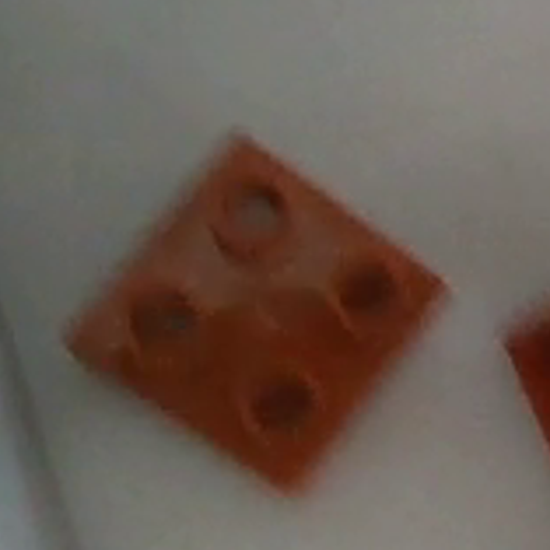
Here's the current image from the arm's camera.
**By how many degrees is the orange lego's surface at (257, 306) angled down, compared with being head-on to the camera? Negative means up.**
-6

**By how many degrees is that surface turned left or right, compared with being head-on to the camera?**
6 degrees right.

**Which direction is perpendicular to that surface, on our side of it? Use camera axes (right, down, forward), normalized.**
[0.11, -0.13, -0.99]

